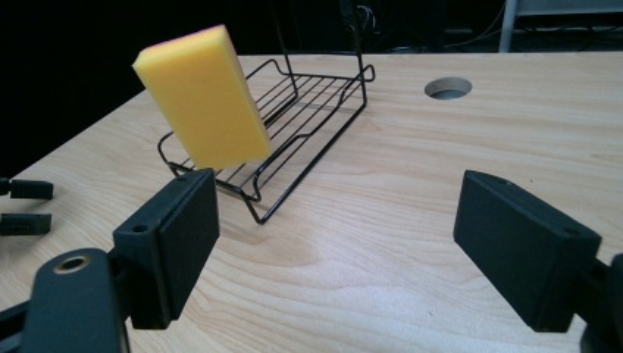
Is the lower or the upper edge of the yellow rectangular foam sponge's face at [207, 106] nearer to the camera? The upper edge
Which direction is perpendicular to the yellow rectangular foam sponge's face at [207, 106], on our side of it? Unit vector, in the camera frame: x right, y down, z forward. x=0.07, y=0.64, z=-0.77
